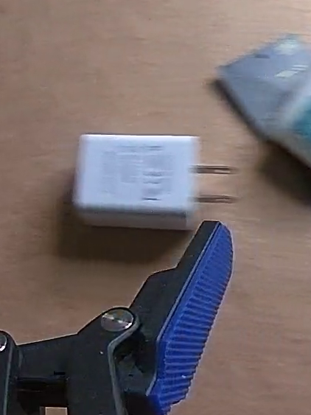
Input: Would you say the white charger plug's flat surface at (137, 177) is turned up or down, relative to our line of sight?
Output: Up.
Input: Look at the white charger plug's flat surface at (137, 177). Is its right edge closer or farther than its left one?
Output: Closer.
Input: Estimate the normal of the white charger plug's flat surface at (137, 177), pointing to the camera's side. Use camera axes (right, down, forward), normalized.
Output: [-0.10, -0.29, -0.95]
